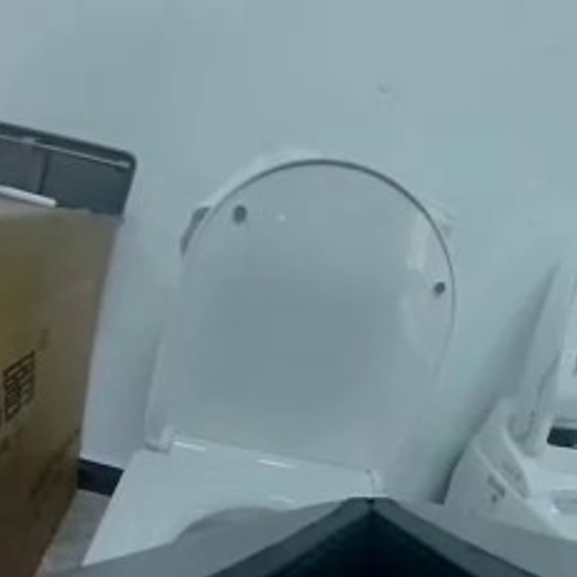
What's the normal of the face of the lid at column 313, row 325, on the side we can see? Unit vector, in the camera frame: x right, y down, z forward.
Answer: x=0.10, y=0.11, z=-0.99
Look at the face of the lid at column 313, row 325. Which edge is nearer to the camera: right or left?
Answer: The left edge.
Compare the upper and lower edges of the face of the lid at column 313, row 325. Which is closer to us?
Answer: The upper edge.
